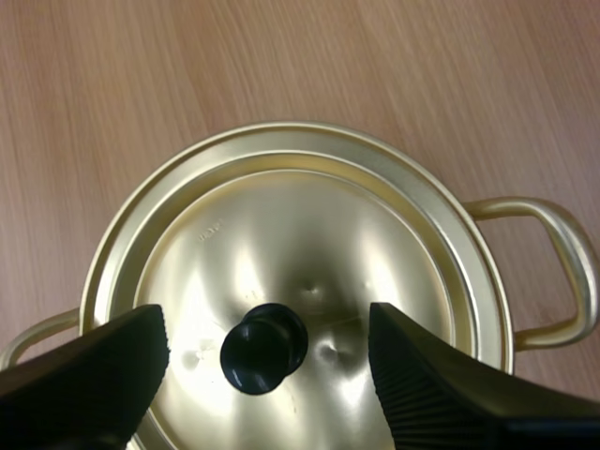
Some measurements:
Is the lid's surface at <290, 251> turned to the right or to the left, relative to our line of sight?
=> To the left.
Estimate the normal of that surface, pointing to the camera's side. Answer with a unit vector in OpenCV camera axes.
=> [-0.13, -0.07, -0.99]
